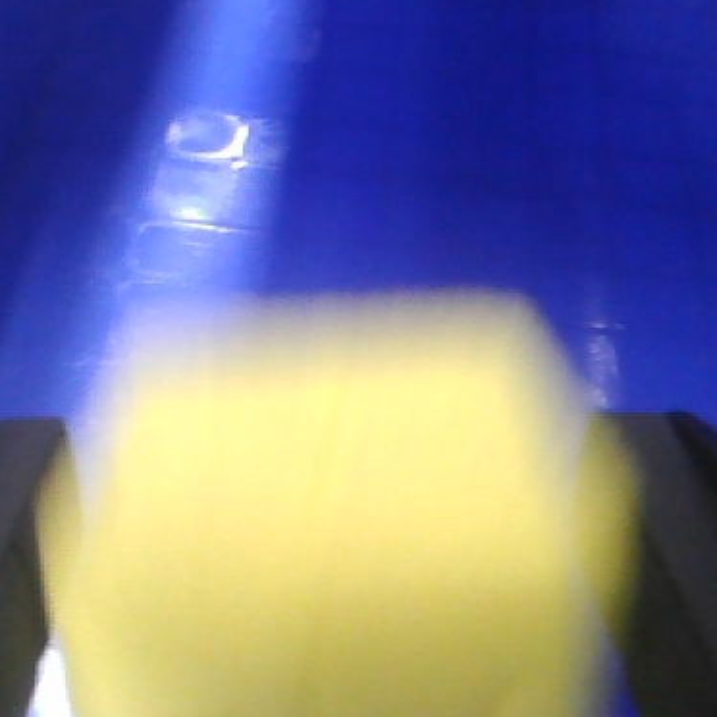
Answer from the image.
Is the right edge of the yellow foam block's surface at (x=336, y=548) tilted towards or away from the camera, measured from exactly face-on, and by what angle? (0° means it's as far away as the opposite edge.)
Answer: 1° away from the camera
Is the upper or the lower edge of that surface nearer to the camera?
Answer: The lower edge
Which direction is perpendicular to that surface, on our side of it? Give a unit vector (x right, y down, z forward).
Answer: [0.03, -0.66, -0.75]
